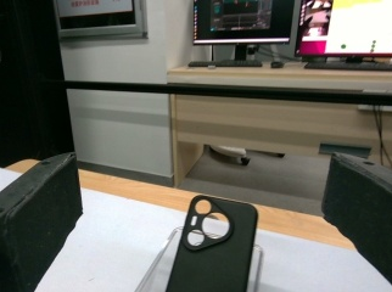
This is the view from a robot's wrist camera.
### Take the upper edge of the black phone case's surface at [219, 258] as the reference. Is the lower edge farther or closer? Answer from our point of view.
Closer

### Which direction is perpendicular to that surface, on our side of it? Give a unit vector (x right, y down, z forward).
x=-0.18, y=-0.56, z=-0.80

